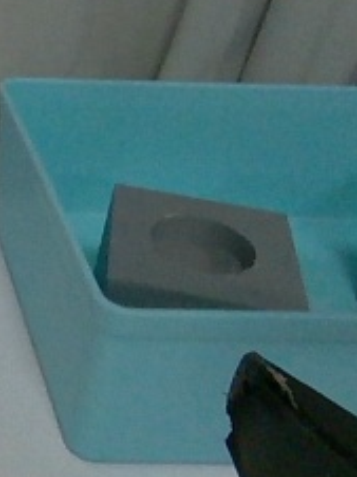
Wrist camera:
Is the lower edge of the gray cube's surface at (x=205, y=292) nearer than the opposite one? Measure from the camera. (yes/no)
yes
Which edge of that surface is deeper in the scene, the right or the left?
the right edge
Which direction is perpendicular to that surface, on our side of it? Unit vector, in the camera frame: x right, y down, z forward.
(0.26, -0.80, -0.55)
